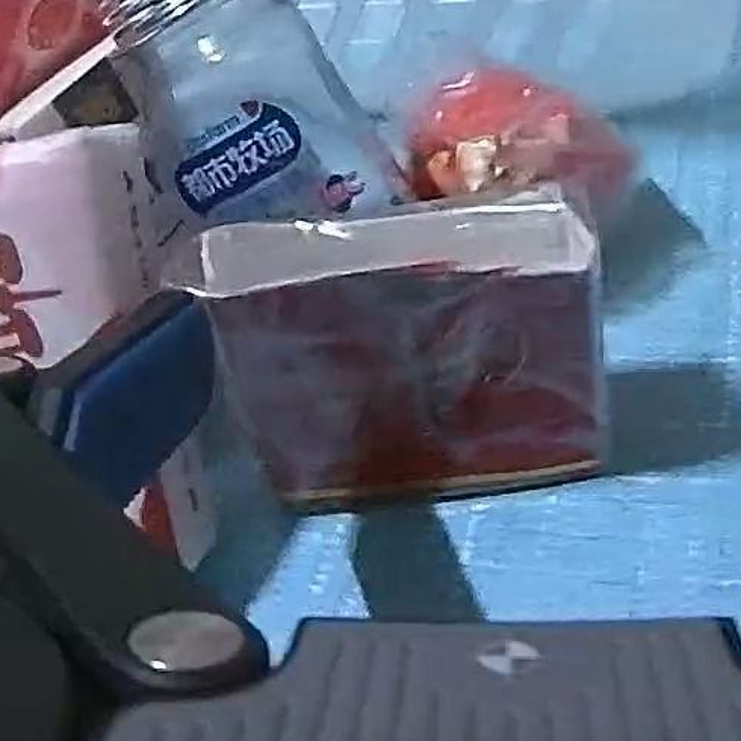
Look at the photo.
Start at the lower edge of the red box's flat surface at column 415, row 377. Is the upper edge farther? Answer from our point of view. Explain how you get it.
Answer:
Normal (right, down, forward): x=-0.01, y=0.66, z=-0.75
Result: No
